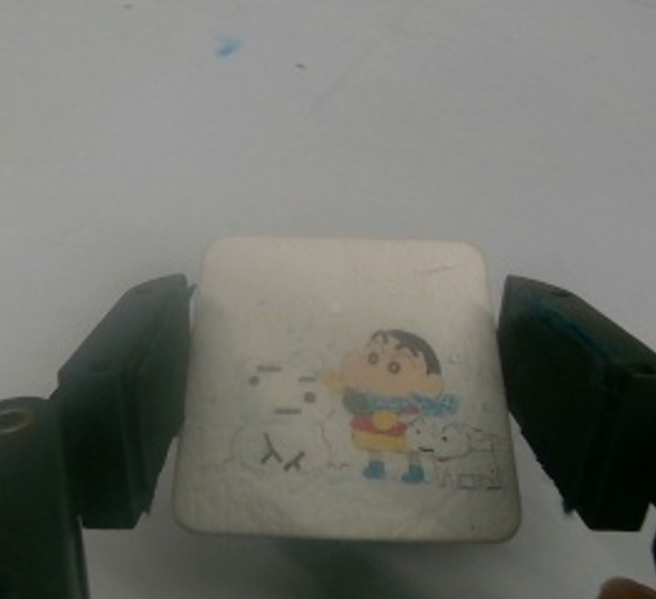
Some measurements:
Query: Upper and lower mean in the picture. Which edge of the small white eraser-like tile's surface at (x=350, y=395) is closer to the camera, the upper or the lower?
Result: The lower edge
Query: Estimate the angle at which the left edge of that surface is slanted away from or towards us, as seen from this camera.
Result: Towards us by 4 degrees
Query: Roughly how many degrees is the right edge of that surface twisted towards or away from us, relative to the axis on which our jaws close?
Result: Towards us by 1 degree
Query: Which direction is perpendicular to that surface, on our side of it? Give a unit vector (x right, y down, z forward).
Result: x=0.03, y=-0.46, z=-0.89
